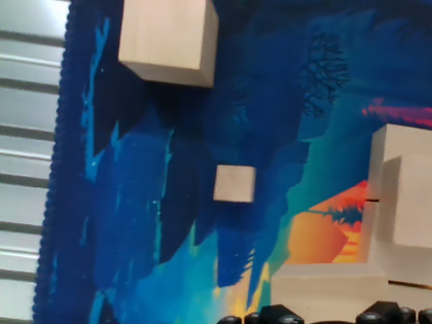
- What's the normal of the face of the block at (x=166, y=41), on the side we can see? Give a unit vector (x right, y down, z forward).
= [-0.15, -0.06, -0.99]
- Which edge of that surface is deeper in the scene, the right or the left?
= The left edge
